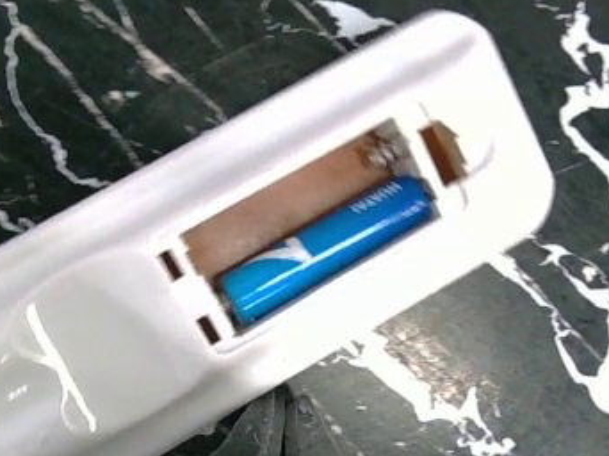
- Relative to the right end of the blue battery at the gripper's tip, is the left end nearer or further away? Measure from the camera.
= Nearer.
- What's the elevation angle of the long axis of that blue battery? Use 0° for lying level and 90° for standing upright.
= 2 degrees.
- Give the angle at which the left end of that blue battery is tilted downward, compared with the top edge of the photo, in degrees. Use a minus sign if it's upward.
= 32
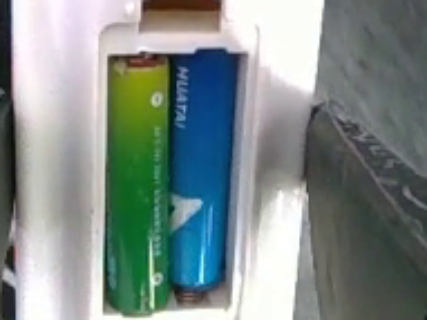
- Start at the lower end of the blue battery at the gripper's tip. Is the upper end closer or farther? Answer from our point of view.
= Closer.
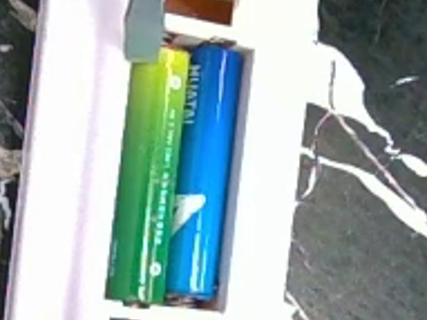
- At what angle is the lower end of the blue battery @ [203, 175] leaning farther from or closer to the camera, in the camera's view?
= 8 degrees closer to the camera.
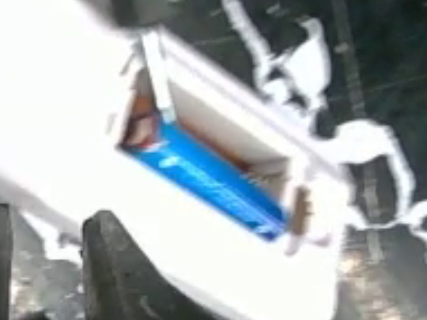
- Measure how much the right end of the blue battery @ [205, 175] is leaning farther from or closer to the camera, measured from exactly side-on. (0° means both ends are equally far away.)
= 38 degrees farther from the camera.
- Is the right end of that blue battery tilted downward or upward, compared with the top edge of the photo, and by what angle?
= 34 degrees downward.
